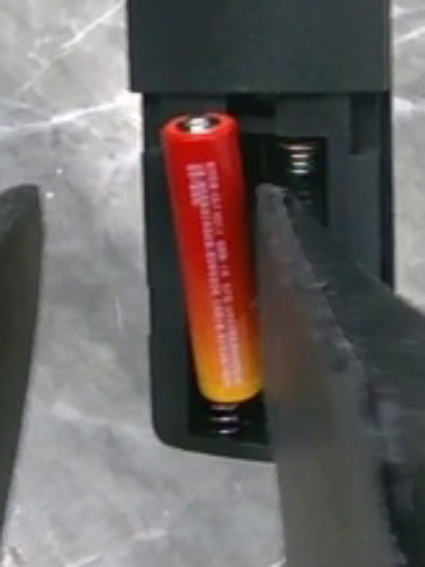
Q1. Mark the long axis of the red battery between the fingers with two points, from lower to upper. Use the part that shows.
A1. x=231, y=406 and x=199, y=114

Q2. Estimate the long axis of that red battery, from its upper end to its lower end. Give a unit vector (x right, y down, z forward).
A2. (0.10, 0.94, 0.31)

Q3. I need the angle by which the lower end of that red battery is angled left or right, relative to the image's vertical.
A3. 6 degrees right

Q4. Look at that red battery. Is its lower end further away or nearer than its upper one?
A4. Further away

